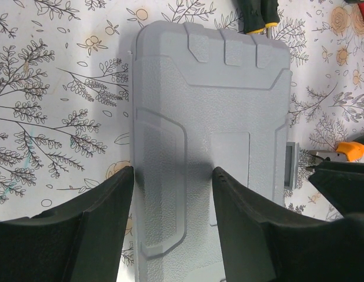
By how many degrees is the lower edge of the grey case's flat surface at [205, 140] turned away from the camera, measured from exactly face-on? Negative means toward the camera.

7

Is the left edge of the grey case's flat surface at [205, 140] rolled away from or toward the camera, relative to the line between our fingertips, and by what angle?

23 degrees toward

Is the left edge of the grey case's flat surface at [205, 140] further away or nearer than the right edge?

nearer

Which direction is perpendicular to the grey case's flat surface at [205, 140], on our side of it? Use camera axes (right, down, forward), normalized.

x=0.41, y=0.10, z=-0.91

